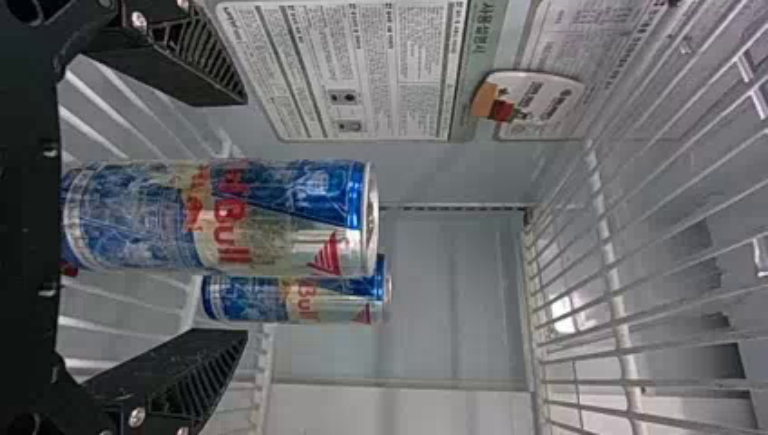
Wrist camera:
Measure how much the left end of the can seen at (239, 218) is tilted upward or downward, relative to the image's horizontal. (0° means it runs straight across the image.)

Up by 3 deg

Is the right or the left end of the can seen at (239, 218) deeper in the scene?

Left

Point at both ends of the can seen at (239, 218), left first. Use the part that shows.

(60, 208) and (377, 226)

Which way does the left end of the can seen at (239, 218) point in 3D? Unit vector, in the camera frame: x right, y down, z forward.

(-0.99, -0.05, 0.11)

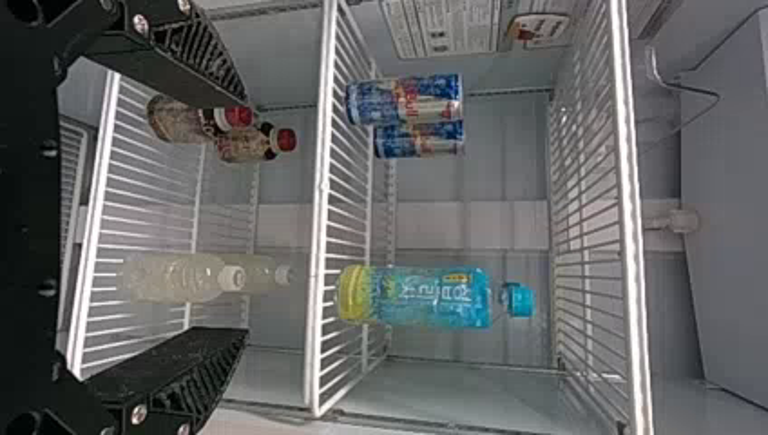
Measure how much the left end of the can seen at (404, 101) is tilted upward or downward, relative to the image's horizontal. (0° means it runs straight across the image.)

Down by 3 deg

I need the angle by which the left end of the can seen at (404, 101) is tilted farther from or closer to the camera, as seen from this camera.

Farther by 12 deg

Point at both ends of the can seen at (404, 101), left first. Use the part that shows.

(346, 104) and (462, 98)

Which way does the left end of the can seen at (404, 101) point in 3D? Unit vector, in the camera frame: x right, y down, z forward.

(-0.97, -0.02, 0.25)

